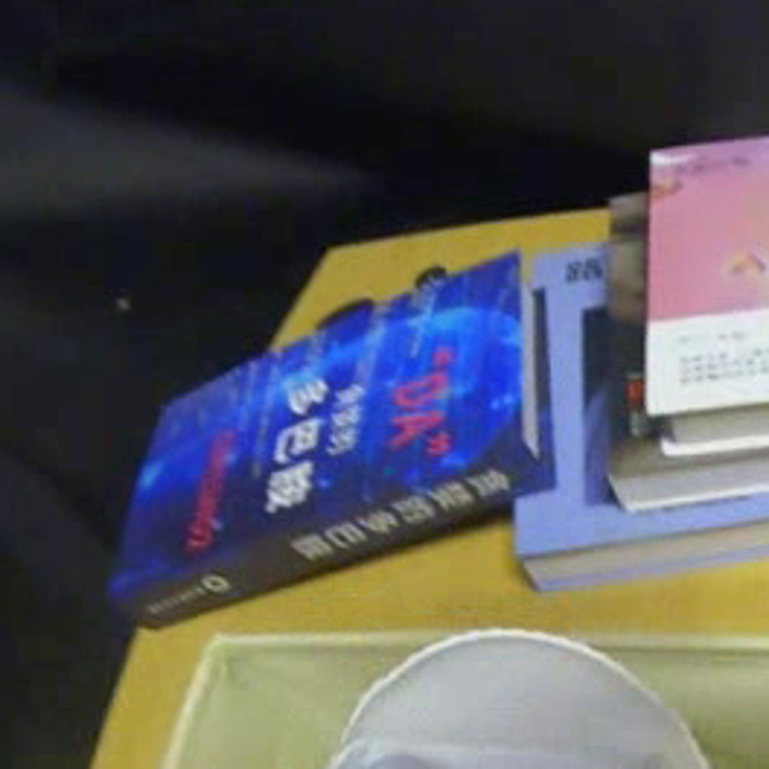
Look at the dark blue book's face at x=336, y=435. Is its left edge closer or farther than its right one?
Farther
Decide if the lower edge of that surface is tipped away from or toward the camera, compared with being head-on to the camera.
Toward
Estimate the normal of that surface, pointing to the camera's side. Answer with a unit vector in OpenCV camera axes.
[-0.54, -0.63, -0.56]
